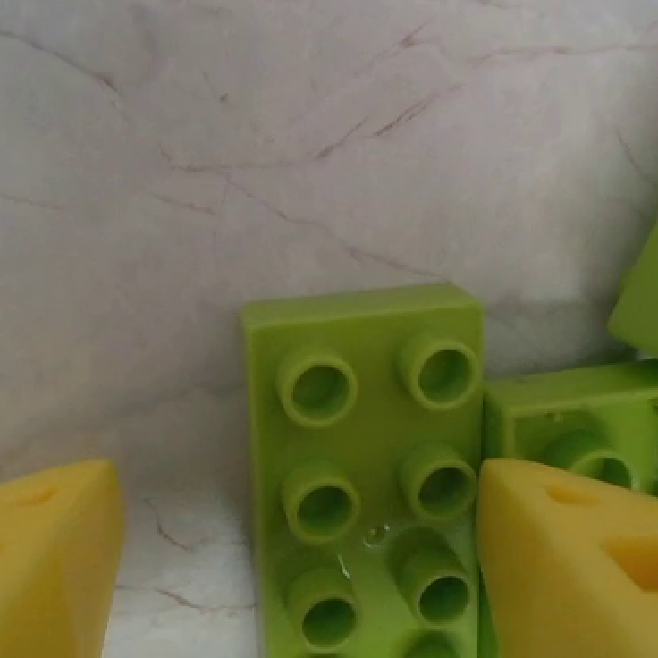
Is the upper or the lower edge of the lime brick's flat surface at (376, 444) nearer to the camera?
The upper edge.
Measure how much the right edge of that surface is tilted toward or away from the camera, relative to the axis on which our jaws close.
Away from the camera by 12°.
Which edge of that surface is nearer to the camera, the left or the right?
The left edge.
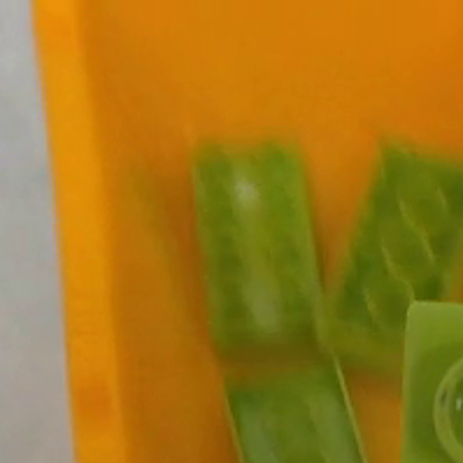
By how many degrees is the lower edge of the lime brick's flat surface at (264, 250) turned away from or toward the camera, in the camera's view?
Toward the camera by 34°.
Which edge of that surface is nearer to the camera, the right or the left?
The right edge.
